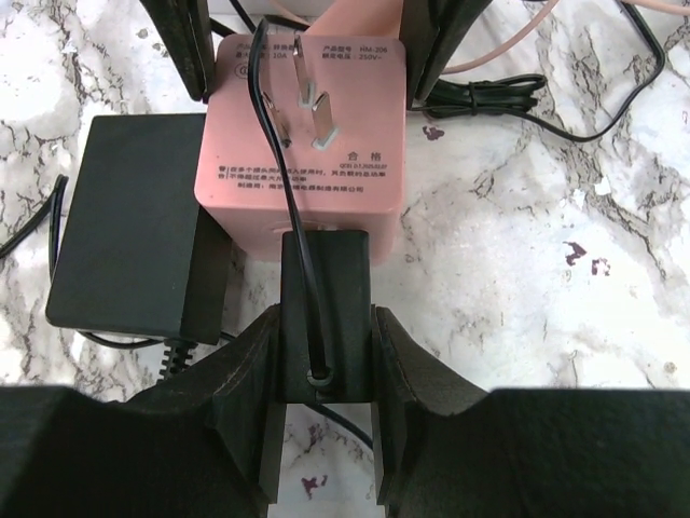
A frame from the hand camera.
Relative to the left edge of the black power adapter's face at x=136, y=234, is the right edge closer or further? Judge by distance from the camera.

closer

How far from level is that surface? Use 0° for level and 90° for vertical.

2°

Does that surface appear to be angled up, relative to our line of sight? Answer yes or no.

yes

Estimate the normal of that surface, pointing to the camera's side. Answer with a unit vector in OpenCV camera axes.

(-0.08, -0.29, -0.95)

